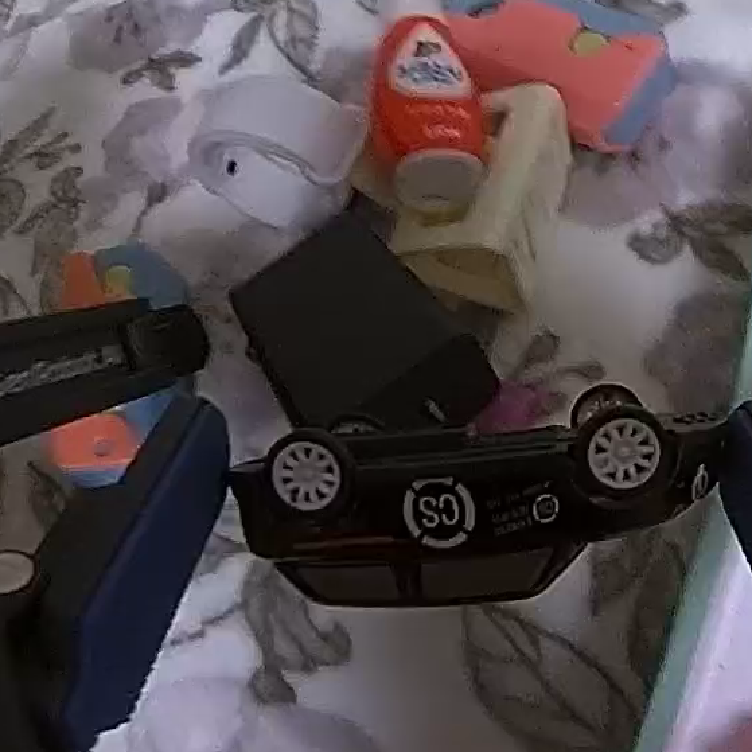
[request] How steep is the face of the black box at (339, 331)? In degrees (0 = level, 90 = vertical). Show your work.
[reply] Normal (right, down, forward): [-0.34, -0.49, -0.80]
Up: [-0.37, -0.35, -0.86]
Result: 9°
